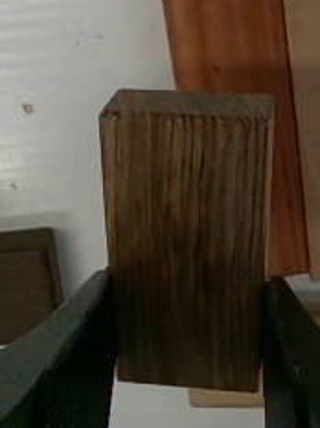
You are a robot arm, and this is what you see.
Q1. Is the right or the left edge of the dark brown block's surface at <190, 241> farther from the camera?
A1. The left edge

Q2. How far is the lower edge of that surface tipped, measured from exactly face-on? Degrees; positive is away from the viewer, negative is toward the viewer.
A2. 28

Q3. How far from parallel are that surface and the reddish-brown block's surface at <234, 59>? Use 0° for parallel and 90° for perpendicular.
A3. 12 degrees

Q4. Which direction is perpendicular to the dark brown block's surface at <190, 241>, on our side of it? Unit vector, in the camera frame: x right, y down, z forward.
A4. (-0.17, 0.44, -0.88)

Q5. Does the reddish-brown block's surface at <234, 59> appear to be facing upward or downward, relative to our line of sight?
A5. Downward

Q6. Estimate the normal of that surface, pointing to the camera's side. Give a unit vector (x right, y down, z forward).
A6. (0.02, 0.37, -0.93)

